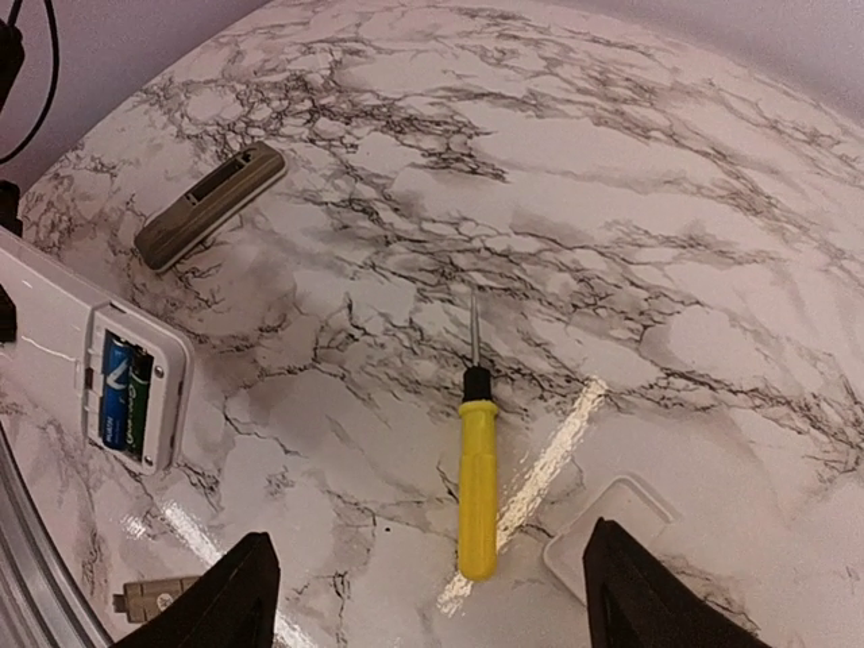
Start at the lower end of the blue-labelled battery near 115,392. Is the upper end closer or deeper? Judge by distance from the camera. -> Closer.
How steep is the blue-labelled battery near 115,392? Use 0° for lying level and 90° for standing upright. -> 38 degrees.
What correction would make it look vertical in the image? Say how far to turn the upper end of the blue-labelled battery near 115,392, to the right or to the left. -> Turn it 3 degrees to the left.
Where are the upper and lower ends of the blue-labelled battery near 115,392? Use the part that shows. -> 119,335 and 113,449
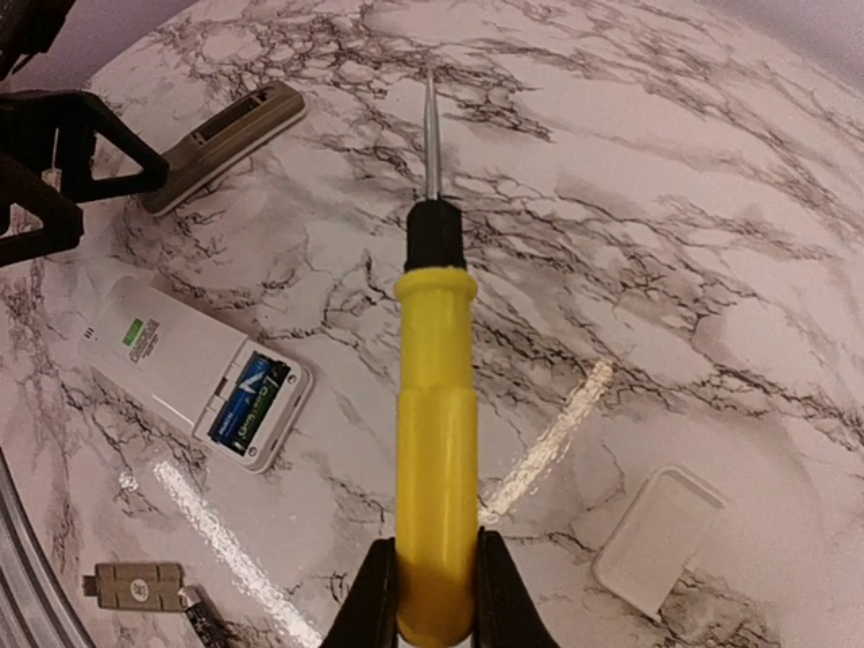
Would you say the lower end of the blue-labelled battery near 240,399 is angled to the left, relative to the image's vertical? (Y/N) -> Y
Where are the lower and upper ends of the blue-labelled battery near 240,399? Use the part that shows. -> 217,441 and 264,357
